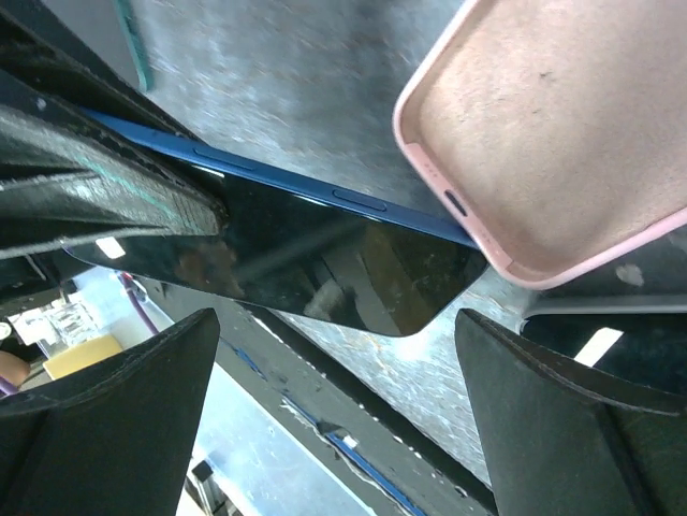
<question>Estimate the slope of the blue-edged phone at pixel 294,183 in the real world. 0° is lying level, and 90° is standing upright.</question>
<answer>38°</answer>
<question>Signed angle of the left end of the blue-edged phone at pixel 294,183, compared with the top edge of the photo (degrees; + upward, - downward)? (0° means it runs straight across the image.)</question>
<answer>17</answer>
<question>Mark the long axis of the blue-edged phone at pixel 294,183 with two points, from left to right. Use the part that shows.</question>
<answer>83,118 and 478,240</answer>
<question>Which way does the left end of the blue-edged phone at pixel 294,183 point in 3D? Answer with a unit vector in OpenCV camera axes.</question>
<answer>(-0.94, -0.26, -0.21)</answer>
